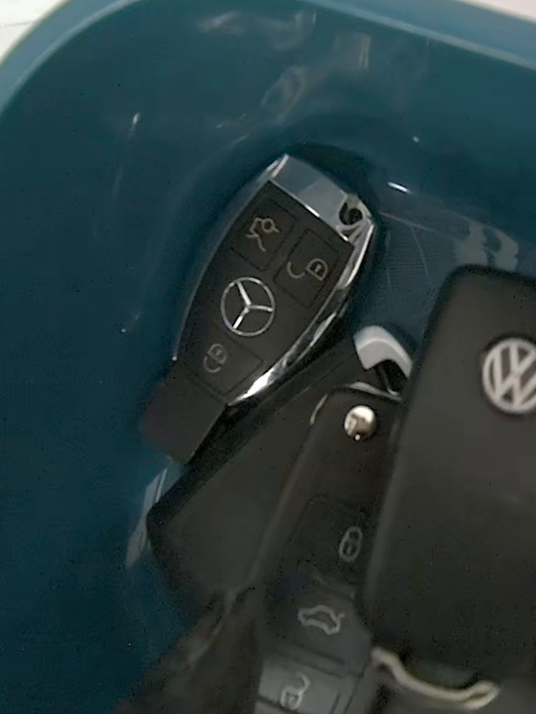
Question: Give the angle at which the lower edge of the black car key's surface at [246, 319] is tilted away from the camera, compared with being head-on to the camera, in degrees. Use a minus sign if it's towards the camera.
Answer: 4

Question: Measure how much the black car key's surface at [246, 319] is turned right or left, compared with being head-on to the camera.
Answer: left by 30°

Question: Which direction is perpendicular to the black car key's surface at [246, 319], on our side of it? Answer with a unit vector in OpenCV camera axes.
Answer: [-0.47, 0.12, -0.88]

